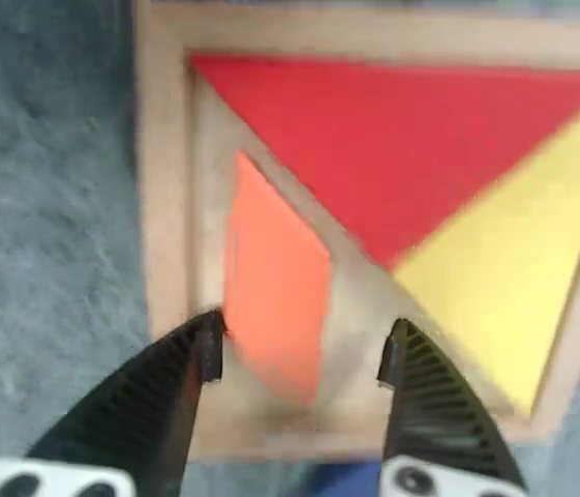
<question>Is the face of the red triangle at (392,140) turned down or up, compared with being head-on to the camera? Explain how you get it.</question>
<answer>Normal (right, down, forward): x=0.20, y=0.38, z=-0.90
Result: Down</answer>
